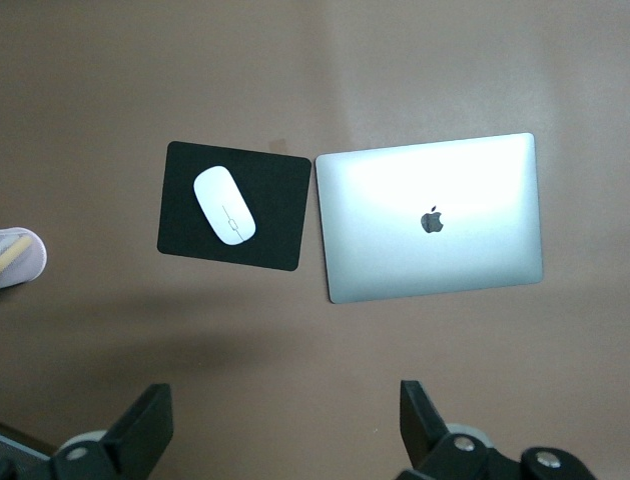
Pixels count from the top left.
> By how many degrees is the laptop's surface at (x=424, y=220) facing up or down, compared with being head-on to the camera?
1° down
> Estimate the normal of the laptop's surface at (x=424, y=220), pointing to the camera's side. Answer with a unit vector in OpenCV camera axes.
x=-0.02, y=0.06, z=-1.00
